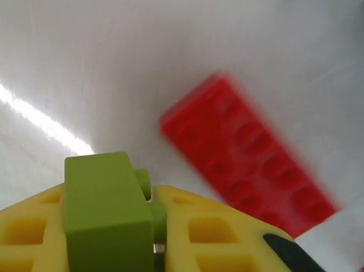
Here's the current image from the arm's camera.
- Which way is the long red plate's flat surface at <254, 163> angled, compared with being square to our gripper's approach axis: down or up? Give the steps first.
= Normal (right, down, forward): (0.10, 0.25, -0.96)
Fingers: (-0.19, -0.57, 0.80)
Result: Up.
